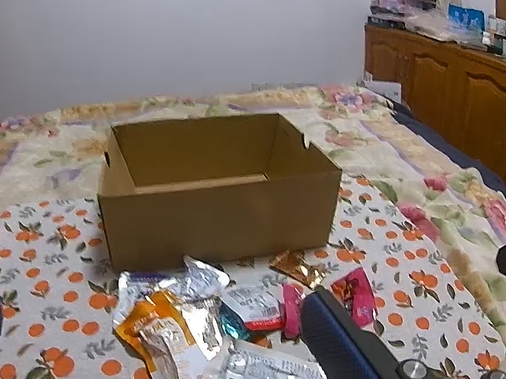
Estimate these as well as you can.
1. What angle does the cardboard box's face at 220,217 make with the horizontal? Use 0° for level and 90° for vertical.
87°
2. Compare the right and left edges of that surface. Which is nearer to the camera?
left
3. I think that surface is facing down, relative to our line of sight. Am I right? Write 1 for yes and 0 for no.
1
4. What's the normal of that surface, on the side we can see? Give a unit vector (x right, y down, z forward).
[0.29, 0.53, -0.79]
